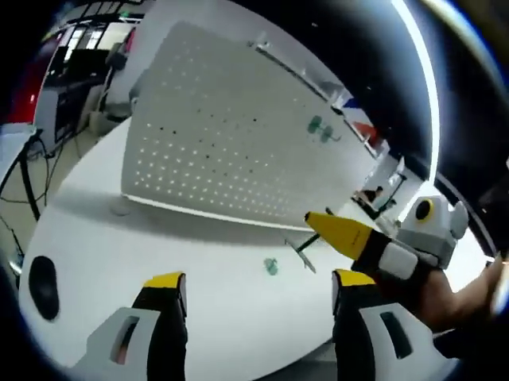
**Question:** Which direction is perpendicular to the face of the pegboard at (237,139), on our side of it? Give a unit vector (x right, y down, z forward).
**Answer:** x=0.31, y=0.60, z=-0.74

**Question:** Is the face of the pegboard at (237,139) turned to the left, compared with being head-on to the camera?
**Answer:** No.

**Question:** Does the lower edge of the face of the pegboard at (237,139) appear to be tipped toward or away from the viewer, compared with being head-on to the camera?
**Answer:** Away from the viewer.

